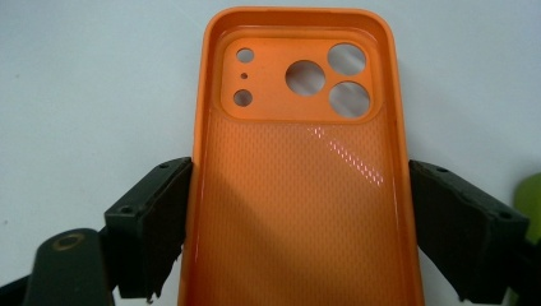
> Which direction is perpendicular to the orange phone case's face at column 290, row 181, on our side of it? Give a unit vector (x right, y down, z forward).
x=0.00, y=-0.28, z=-0.96
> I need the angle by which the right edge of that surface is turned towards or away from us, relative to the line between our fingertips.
Towards us by 1 degree
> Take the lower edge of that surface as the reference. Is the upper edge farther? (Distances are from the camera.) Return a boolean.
True
